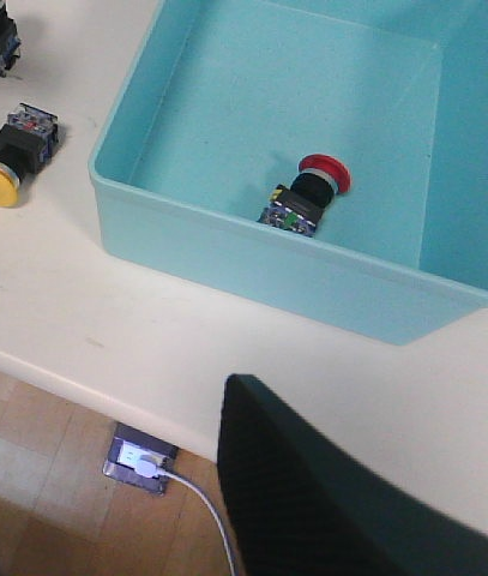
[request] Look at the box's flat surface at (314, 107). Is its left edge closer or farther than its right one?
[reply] closer
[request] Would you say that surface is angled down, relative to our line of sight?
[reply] no
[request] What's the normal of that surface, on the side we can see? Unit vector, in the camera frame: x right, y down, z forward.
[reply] (0.23, -0.42, -0.88)
